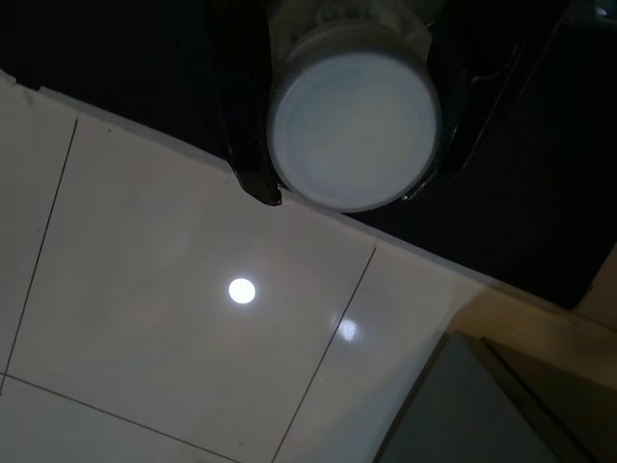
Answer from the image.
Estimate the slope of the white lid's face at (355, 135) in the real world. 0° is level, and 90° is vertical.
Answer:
23 degrees
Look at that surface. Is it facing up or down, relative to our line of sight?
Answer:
Down
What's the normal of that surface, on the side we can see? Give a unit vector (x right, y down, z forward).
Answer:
x=0.01, y=0.59, z=-0.81
